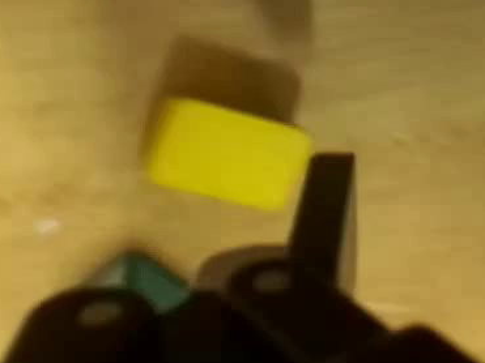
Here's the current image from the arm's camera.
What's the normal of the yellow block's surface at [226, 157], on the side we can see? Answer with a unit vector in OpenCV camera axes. (0.01, 0.50, -0.87)
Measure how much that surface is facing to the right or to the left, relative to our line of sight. 0°.
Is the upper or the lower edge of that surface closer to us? The upper edge.
